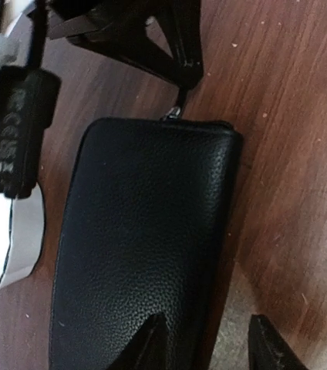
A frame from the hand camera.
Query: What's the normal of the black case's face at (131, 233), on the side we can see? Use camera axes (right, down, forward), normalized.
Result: x=-0.40, y=-0.19, z=-0.89
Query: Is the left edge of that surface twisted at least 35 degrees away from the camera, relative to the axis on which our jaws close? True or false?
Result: false
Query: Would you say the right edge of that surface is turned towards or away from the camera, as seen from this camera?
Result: towards
